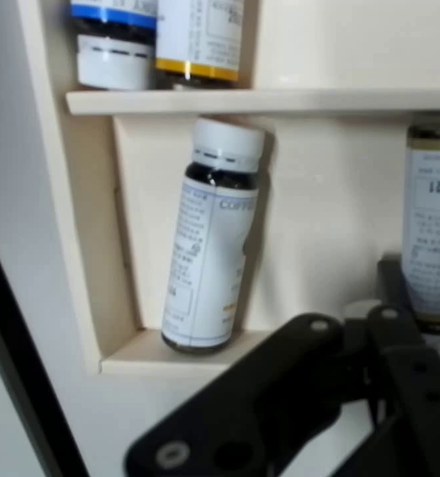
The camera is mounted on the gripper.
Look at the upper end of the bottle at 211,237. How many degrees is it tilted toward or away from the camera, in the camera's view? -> 22 degrees toward
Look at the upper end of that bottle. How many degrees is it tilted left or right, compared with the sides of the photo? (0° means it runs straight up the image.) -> 7 degrees right
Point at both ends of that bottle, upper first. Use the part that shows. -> 225,122 and 195,353
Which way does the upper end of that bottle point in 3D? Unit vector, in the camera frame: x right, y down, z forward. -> (0.12, -0.93, -0.35)
